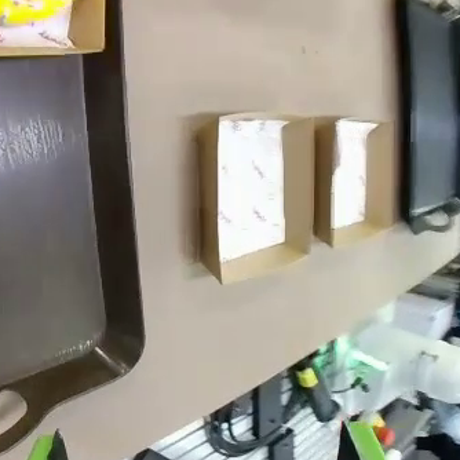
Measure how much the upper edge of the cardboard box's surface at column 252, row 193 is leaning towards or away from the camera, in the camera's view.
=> 8 deg towards the camera.
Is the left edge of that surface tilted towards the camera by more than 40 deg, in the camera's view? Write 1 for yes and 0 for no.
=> 1
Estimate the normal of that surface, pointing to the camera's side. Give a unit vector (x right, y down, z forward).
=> x=0.71, y=0.14, z=-0.69
